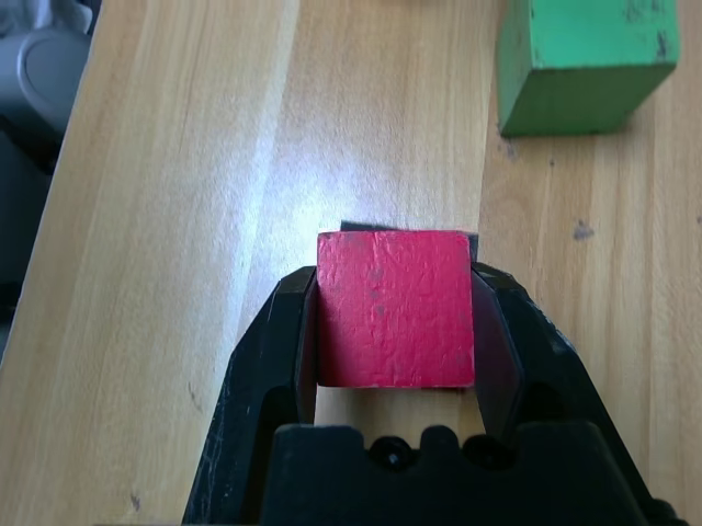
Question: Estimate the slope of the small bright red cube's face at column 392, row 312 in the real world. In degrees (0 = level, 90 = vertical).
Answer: 4 deg.

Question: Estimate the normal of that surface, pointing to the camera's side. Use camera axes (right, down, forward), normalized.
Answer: (-0.03, -0.16, -0.99)

